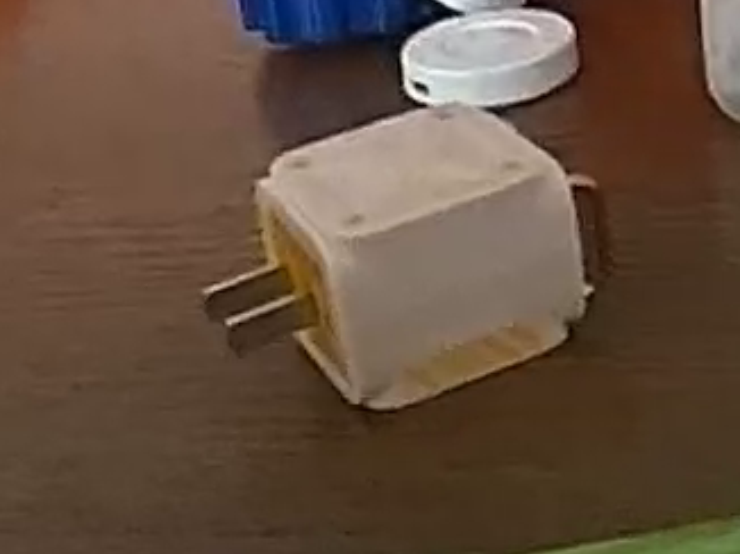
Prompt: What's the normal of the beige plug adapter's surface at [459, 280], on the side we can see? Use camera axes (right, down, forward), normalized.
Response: x=0.35, y=0.37, z=-0.86

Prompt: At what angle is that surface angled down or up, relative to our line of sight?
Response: 24° down

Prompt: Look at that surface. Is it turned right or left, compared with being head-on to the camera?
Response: Right

